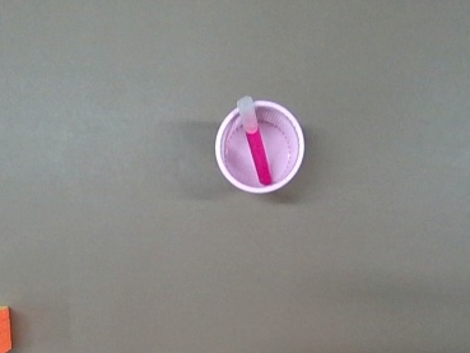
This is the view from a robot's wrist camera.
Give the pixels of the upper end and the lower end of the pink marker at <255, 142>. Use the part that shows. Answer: <243, 97> and <267, 185>
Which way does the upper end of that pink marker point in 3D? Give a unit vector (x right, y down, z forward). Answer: x=-0.22, y=-0.60, z=-0.77
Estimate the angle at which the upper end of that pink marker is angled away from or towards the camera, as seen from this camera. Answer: 48 deg towards the camera
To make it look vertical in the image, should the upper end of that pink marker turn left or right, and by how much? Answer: Turn it 15 deg right
